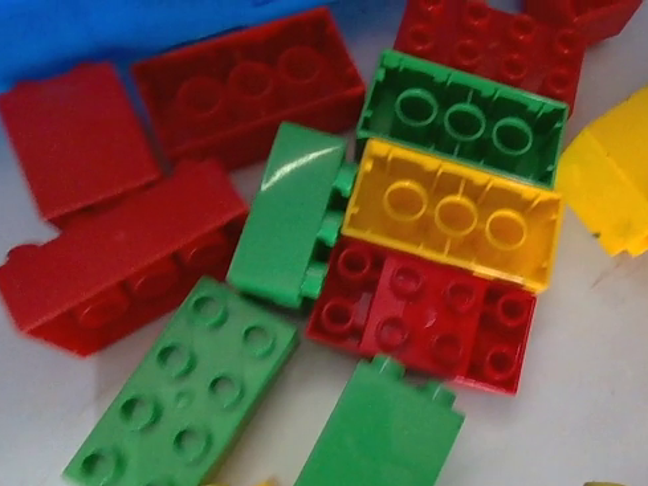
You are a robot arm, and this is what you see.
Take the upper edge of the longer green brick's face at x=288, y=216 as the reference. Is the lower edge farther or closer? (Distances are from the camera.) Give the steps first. Normal (right, down, forward): x=0.00, y=-0.33, z=-0.95
Result: closer
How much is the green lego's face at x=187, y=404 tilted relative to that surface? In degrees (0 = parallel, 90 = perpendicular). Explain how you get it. Normal (right, down, forward): x=-0.01, y=-0.33, z=-0.94
Other normal: x=0.00, y=-0.33, z=-0.95
Result: 1°
